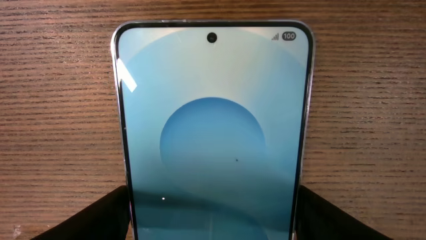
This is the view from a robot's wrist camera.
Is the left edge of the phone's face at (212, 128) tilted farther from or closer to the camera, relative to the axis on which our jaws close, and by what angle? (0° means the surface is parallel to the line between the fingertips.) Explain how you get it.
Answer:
Normal (right, down, forward): (-0.02, 0.23, -0.97)
Line between the fingertips: (1.00, 0.01, 0.00)
Result: farther by 1 deg
